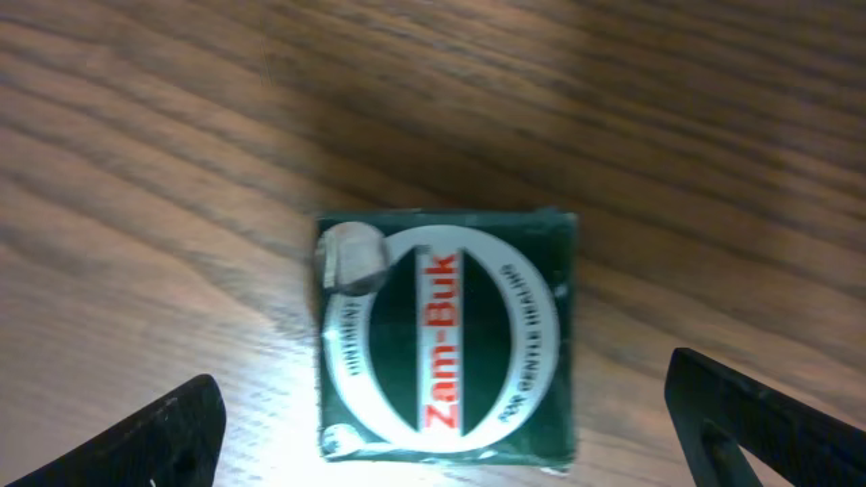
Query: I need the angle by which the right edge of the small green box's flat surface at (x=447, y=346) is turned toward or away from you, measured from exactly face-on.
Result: 1° toward me
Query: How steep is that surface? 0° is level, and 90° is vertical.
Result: 1°
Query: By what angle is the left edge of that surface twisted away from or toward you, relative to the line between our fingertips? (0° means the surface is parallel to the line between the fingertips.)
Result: 3° away from me
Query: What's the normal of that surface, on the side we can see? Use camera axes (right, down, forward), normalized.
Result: x=-0.04, y=0.07, z=-1.00
